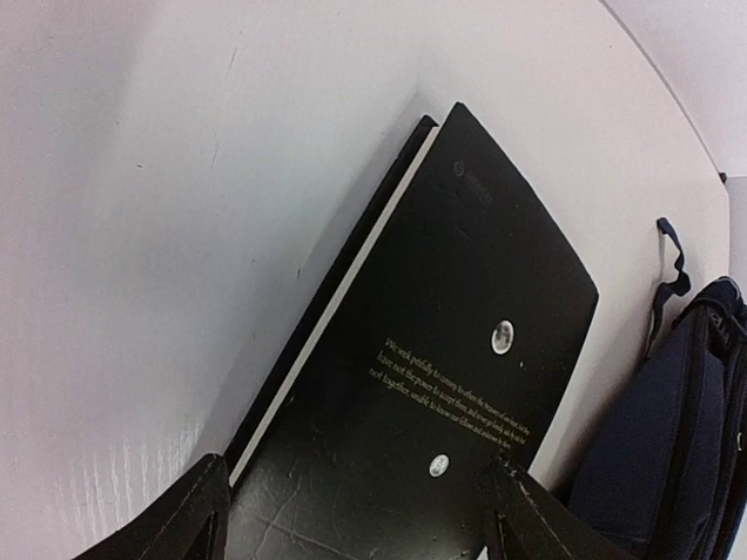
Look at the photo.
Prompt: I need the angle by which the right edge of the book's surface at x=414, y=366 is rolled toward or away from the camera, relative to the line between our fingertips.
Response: 30° away

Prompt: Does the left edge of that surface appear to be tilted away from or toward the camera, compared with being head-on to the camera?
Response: toward

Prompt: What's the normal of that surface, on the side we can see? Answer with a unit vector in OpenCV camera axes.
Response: [0.52, 0.05, -0.85]

